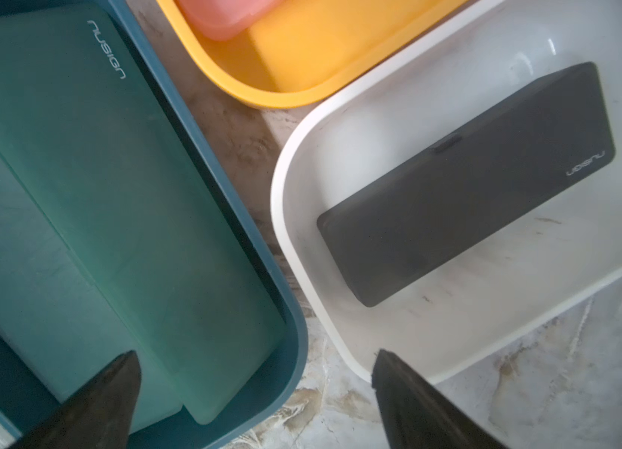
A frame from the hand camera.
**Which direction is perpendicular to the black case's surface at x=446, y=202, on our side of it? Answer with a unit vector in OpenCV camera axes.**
[0.27, 0.20, -0.94]

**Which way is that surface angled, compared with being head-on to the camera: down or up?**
down

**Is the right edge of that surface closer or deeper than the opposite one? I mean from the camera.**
deeper

